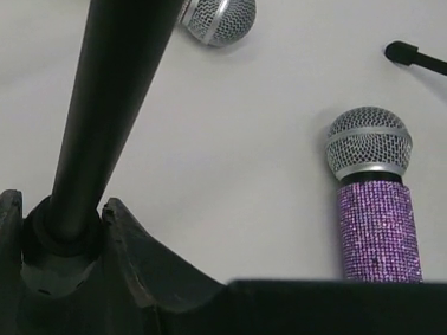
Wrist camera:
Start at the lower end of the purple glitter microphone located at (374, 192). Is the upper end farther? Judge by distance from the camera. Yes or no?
Yes
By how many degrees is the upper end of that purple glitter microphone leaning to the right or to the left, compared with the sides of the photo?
7 degrees to the left
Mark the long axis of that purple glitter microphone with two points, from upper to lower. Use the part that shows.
(363, 107) and (384, 281)
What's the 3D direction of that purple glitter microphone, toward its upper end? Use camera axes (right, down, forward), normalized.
x=-0.01, y=-0.95, z=0.31
